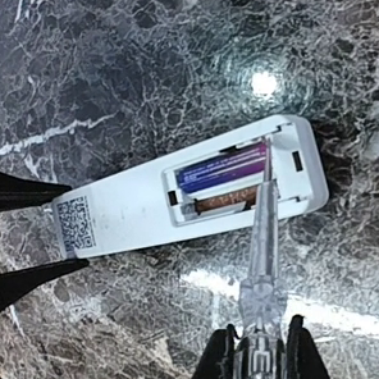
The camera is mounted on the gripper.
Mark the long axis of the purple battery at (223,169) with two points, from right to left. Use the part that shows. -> (268,154) and (178,183)
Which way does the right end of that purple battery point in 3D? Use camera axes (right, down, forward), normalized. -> x=0.76, y=-0.24, z=-0.60
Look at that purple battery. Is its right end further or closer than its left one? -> closer
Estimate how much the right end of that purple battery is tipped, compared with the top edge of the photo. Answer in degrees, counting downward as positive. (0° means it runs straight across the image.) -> -18
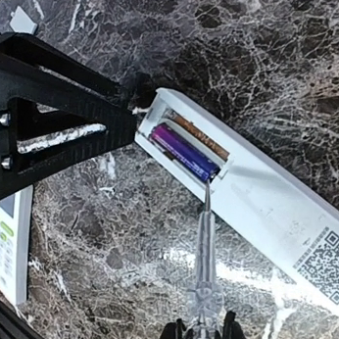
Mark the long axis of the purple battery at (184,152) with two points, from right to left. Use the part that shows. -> (214,177) and (155,127)
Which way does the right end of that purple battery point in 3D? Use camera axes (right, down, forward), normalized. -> x=0.65, y=0.59, z=-0.48
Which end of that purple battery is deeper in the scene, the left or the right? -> left
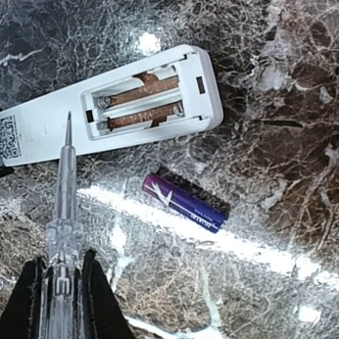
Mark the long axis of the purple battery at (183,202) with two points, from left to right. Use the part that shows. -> (144,179) and (222,225)
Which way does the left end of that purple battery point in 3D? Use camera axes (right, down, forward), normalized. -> x=-0.85, y=-0.49, z=0.19
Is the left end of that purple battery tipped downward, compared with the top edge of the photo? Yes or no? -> no
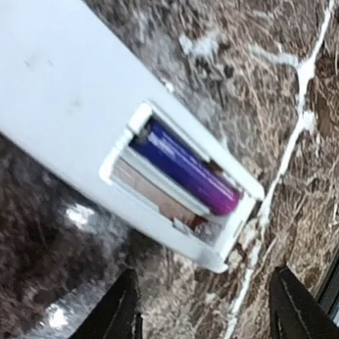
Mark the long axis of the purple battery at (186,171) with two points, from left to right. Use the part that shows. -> (140,131) and (233,210)
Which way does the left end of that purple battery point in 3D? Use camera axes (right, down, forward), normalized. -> x=-0.64, y=-0.53, z=-0.55
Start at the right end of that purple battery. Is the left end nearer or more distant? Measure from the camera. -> nearer
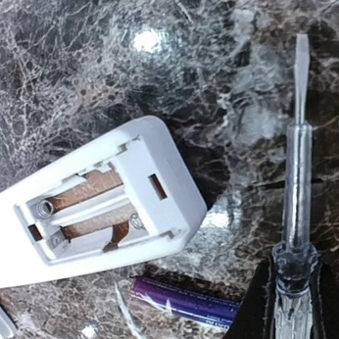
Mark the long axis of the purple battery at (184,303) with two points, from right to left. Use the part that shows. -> (235,318) and (133,284)
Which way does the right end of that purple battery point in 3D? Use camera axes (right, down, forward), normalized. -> x=0.91, y=0.29, z=-0.29
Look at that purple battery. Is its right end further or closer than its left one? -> closer
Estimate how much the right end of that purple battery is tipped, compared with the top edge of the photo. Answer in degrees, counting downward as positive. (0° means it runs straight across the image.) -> 19
